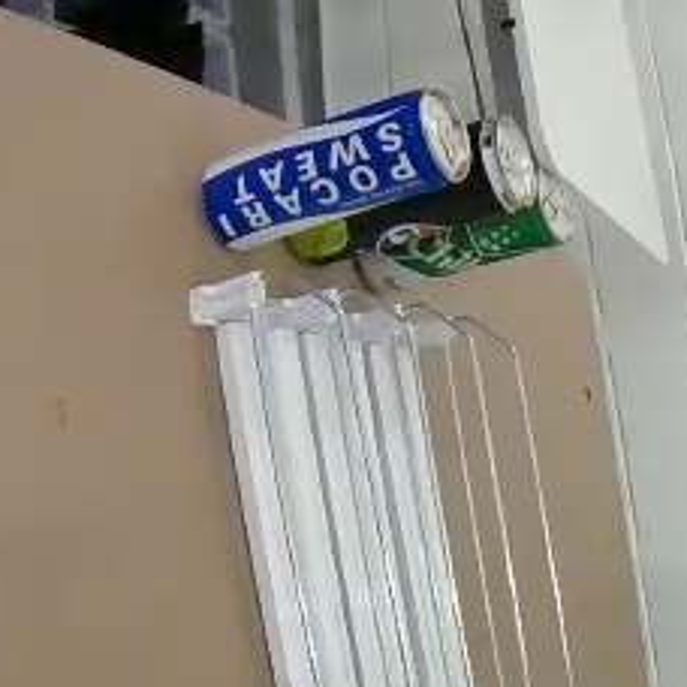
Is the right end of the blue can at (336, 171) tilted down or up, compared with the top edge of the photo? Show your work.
Ends: right (467, 131); left (206, 217)
Result: up
